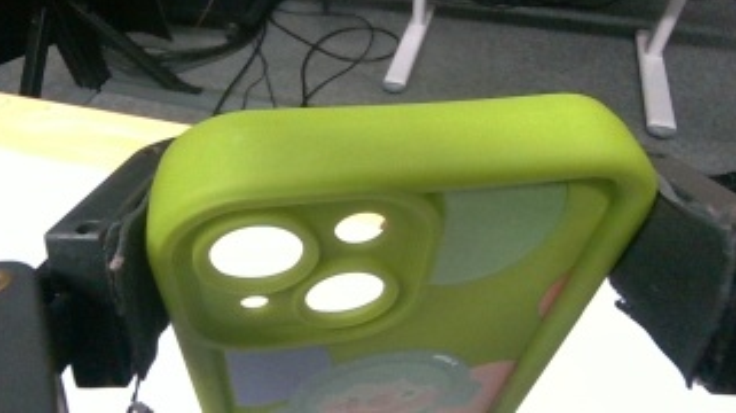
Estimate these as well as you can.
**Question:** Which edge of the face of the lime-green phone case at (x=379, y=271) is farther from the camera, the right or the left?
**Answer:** The right edge

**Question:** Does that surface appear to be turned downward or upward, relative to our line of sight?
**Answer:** Down

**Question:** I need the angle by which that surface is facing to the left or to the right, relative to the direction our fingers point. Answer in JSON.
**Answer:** {"direction": "right", "degrees": 9}

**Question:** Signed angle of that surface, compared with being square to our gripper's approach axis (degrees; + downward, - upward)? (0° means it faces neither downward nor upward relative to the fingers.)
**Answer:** 19

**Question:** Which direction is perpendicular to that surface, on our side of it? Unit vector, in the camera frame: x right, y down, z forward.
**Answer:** x=0.18, y=0.70, z=-0.69

